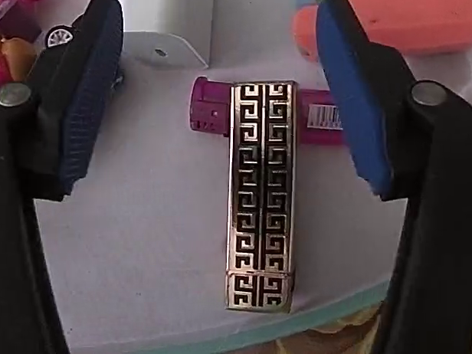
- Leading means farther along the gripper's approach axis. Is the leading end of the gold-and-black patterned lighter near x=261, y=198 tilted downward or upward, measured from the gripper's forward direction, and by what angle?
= Upward by 47 degrees
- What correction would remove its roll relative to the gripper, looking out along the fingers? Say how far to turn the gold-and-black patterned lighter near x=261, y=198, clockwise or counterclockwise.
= 0 degrees
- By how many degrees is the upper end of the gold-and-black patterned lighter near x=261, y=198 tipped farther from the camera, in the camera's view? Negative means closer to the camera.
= -11
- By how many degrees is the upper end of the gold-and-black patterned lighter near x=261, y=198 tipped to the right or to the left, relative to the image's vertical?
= 0 degrees
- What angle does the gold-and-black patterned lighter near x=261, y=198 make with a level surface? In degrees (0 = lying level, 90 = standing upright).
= 9 degrees
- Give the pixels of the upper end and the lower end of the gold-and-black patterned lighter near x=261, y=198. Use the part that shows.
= x=260, y=82 and x=260, y=312
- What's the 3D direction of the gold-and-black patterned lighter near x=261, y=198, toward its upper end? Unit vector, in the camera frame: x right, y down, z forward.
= x=-0.01, y=-0.99, z=-0.14
